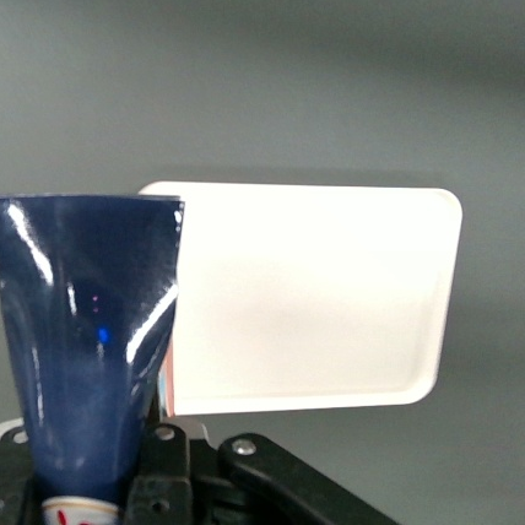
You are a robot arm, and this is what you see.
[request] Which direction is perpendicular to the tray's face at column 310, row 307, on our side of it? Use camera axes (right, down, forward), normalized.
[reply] [0.35, 0.24, -0.91]
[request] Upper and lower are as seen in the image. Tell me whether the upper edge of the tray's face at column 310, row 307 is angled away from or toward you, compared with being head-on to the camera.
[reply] toward
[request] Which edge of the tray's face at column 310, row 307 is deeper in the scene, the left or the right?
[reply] right
